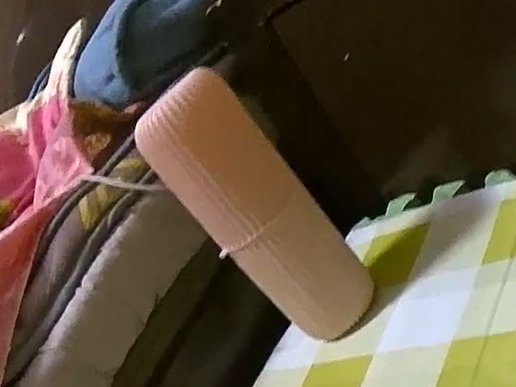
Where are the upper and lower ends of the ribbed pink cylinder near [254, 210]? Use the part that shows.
[163, 95] and [353, 325]
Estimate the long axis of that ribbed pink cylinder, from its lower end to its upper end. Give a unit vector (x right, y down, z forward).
x=-0.63, y=-0.73, z=-0.26
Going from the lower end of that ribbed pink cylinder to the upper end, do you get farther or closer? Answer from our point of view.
Closer.
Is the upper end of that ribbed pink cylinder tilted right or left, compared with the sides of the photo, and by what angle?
40° left.
